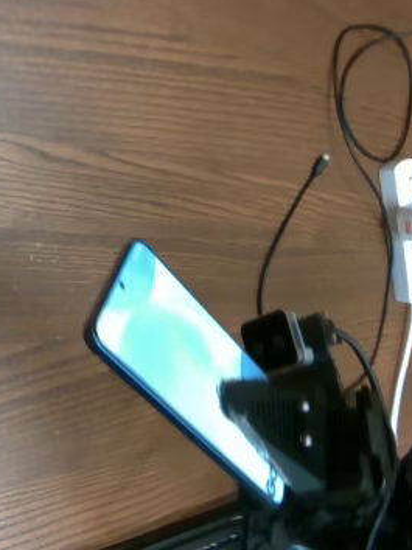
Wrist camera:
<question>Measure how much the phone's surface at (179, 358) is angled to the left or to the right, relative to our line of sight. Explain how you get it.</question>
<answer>Normal (right, down, forward): x=0.75, y=-0.31, z=-0.58
Result: to the right by 48°</answer>
